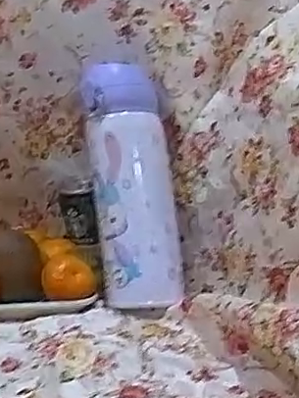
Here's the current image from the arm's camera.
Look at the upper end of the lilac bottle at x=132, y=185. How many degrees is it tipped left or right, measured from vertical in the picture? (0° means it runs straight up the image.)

left by 8°

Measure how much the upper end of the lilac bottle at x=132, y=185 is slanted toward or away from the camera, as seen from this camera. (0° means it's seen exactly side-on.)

away by 7°

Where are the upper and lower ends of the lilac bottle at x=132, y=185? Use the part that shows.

x=111, y=61 and x=145, y=310

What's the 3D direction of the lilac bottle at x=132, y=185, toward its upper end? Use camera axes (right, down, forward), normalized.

x=-0.09, y=-0.99, z=0.10

